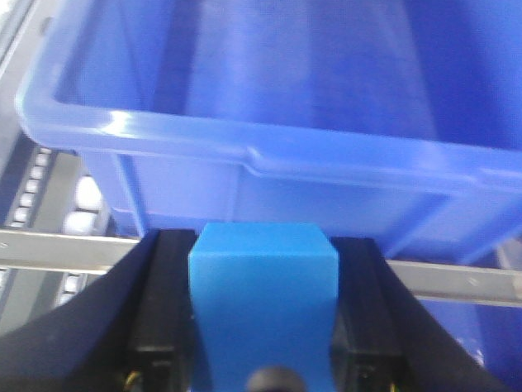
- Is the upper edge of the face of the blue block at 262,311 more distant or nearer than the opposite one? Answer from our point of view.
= nearer
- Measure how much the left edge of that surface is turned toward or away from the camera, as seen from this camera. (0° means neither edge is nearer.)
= 2 degrees toward the camera
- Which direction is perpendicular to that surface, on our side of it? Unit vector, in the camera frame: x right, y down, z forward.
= [0.03, 0.24, -0.97]
